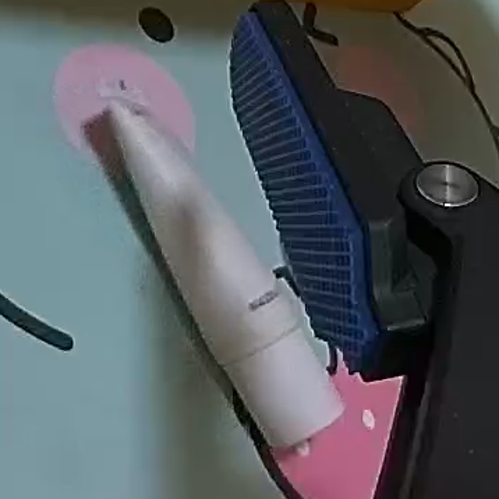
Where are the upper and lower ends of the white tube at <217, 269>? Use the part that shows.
<119, 98> and <315, 435>
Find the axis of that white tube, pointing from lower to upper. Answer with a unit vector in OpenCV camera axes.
x=-0.51, y=-0.86, z=0.04
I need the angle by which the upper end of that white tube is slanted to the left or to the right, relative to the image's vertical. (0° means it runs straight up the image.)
30° left
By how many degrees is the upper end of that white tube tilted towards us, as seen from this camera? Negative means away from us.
-3
